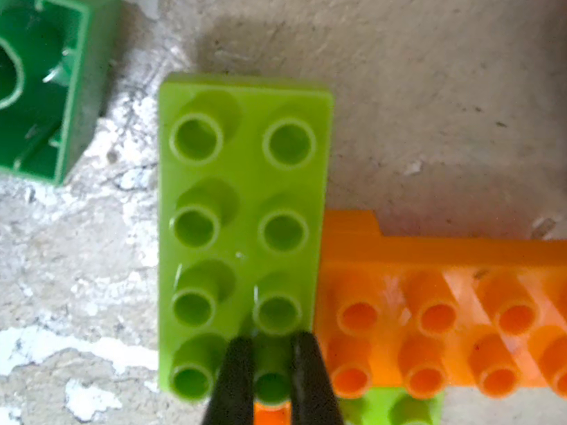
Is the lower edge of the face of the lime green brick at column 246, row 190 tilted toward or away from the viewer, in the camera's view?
Away
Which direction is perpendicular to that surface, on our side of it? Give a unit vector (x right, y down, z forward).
x=0.03, y=0.43, z=-0.90
